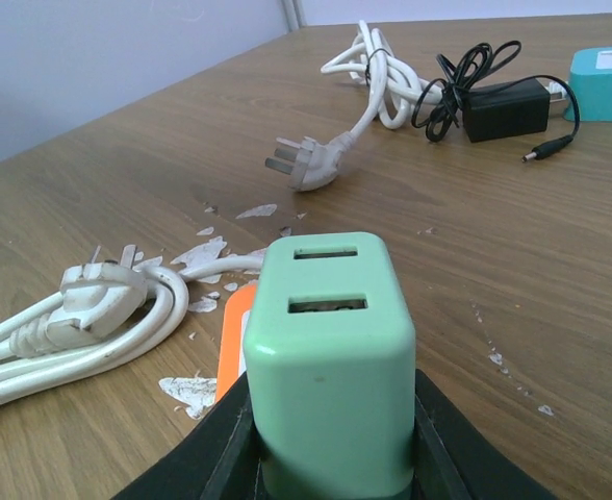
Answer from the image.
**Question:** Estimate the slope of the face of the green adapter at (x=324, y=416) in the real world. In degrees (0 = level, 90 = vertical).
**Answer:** 71°

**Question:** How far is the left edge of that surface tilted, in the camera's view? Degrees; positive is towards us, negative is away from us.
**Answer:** -2

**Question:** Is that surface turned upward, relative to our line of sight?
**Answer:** no

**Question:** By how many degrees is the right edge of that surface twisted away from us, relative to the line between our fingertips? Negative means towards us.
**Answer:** 0

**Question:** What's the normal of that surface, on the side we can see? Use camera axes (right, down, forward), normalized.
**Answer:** (-0.07, 0.35, -0.94)

